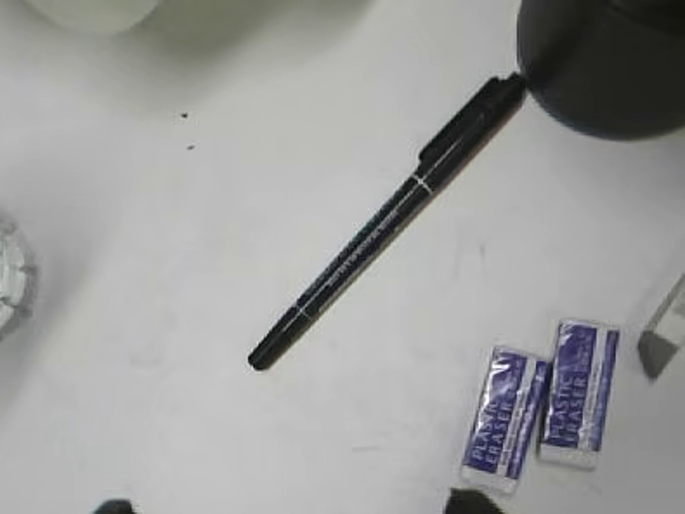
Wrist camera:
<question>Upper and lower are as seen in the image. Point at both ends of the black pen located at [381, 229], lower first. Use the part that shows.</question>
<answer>[254, 368] and [520, 76]</answer>
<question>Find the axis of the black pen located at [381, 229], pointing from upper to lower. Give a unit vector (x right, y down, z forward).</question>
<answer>[-0.67, 0.73, -0.09]</answer>
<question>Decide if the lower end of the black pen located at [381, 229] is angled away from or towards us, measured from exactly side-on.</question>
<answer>Towards.</answer>
